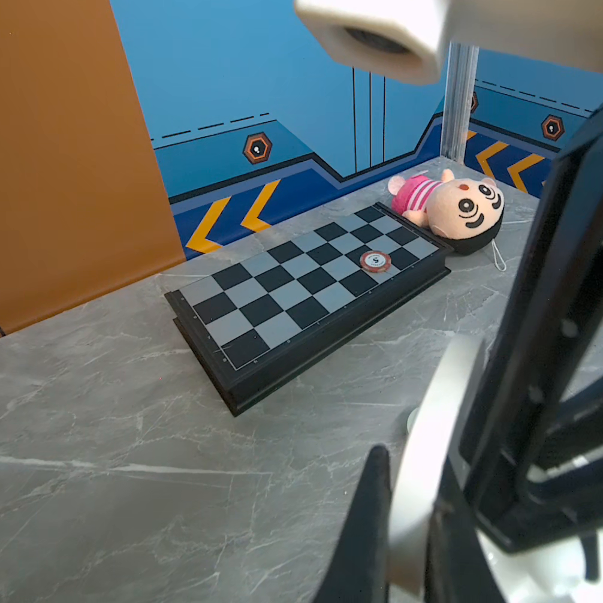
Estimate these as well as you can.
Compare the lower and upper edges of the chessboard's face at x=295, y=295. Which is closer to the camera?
lower
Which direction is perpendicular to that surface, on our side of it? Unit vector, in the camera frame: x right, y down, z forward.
(-0.10, -0.74, -0.66)
